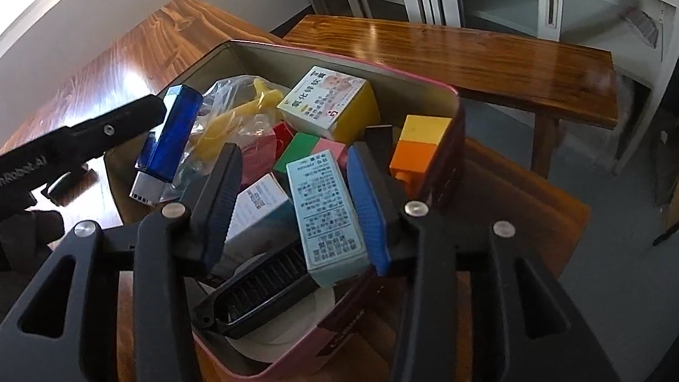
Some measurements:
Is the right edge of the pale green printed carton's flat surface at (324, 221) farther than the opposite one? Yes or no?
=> No
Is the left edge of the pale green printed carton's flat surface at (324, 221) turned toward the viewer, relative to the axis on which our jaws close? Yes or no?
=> No
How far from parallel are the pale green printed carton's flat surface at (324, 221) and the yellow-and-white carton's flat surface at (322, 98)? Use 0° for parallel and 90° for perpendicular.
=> 7 degrees
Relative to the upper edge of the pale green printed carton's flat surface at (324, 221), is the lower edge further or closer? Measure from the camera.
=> Closer
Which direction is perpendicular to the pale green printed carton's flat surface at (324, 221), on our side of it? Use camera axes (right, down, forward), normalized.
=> (-0.26, -0.54, -0.80)
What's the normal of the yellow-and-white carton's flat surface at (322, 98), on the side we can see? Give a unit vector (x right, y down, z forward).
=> (-0.31, -0.44, -0.85)
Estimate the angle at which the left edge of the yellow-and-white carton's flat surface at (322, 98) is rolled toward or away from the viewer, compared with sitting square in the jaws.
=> Away by 25 degrees
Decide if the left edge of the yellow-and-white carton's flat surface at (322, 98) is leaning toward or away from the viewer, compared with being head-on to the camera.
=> Away
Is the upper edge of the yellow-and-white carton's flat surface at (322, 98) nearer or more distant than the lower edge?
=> More distant
